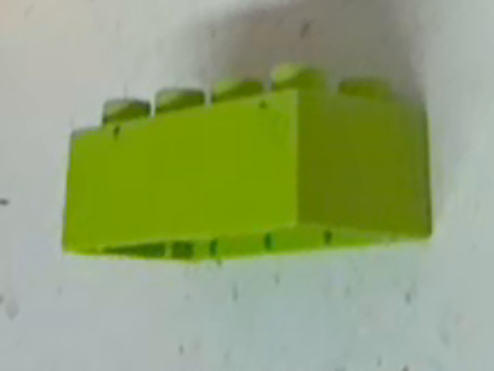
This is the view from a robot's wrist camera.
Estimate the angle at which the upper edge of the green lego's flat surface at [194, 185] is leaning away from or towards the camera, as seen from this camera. 6° away
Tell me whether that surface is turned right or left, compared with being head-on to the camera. left
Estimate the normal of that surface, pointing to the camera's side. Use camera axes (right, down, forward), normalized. (-0.75, -0.07, -0.66)
